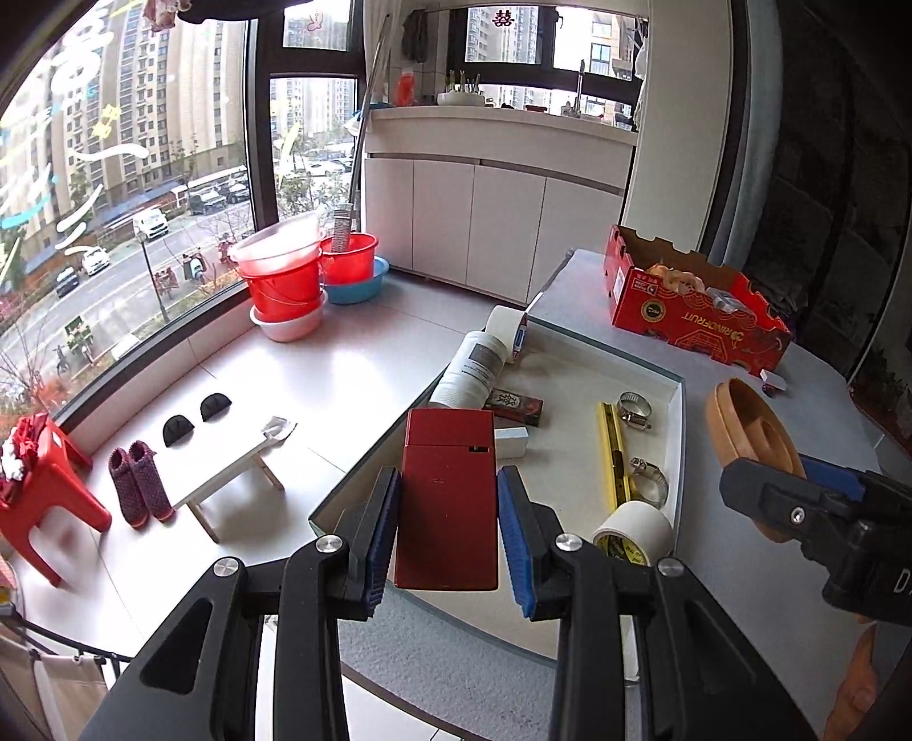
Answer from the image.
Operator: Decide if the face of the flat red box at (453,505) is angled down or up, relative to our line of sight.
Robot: up
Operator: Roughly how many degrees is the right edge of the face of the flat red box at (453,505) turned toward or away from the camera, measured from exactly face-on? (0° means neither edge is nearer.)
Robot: away from the camera by 2°
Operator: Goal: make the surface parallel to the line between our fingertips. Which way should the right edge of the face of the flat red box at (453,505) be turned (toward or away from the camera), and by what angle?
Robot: 0°
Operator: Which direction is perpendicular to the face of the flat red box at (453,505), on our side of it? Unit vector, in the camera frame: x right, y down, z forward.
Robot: (0.04, -0.53, -0.85)
